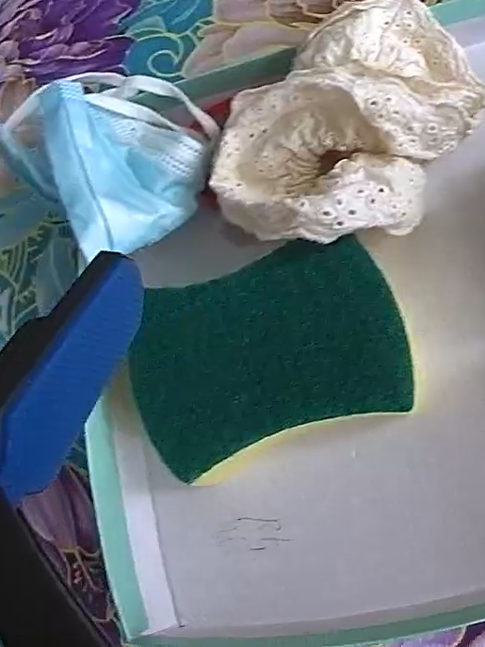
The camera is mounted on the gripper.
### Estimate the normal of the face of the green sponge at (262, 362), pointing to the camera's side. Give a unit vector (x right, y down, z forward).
[-0.38, -0.24, -0.89]

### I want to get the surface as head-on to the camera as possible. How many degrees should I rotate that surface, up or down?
Turn it 11 degrees down.

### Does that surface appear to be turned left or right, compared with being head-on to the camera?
Left.

